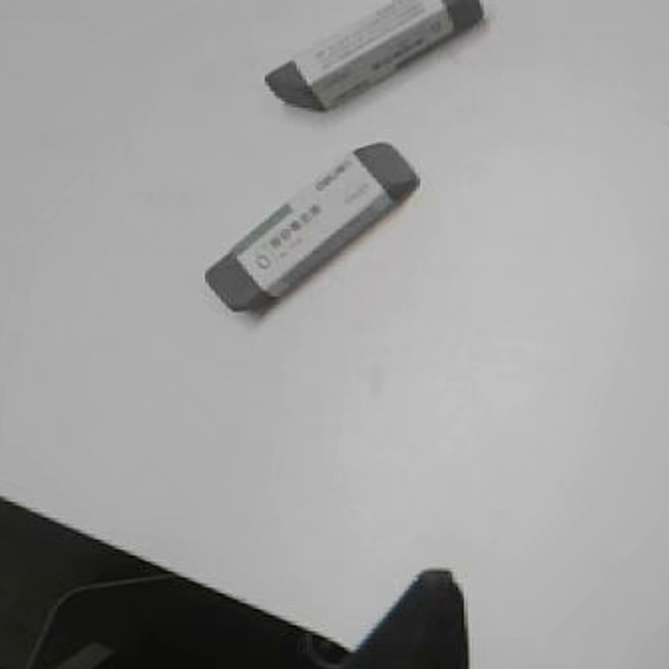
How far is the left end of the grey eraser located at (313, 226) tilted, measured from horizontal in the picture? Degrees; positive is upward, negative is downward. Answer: -39
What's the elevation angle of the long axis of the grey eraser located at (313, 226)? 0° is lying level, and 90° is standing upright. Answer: 1 deg
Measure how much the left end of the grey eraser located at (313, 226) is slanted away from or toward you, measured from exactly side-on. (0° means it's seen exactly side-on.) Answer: 1 deg away
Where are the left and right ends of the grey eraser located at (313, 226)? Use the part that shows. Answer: (223, 300) and (401, 154)
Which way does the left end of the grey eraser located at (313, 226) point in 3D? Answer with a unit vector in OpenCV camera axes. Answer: (-0.76, 0.65, 0.07)
